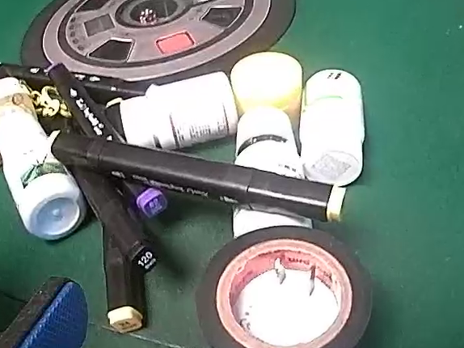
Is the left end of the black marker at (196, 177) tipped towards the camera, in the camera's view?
No
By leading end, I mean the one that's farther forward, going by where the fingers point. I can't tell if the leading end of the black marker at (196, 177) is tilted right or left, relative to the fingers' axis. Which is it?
Left
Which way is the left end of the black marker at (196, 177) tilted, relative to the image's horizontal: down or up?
Up
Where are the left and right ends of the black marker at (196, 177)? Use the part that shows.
(52, 144) and (341, 206)
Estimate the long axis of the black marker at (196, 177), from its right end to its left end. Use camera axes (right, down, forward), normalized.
[-0.91, -0.18, 0.37]
